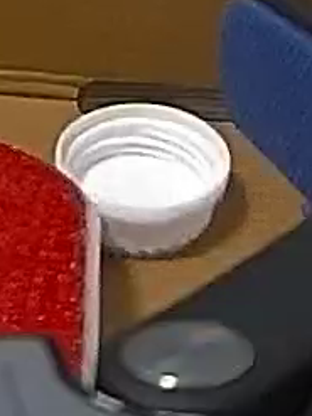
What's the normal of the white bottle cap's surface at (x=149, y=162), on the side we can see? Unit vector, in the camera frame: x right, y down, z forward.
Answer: (0.02, -0.64, -0.77)
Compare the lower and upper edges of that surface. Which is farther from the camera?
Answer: The upper edge
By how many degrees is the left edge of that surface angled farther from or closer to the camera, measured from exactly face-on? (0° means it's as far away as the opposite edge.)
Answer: 1 degree closer to the camera
